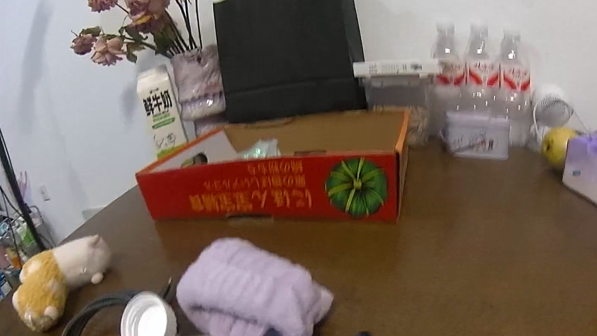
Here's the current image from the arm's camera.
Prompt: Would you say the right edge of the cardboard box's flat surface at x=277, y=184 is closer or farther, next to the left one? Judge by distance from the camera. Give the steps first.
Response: Normal (right, down, forward): (-0.33, 0.38, -0.86)
Result: closer

